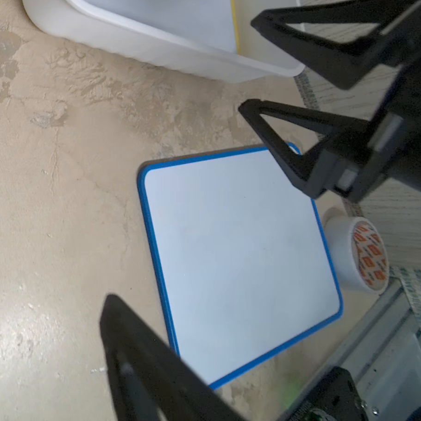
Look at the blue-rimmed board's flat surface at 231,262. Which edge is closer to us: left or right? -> Left.
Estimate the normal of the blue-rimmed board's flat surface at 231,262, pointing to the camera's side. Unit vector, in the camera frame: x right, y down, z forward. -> [0.82, -0.05, -0.57]
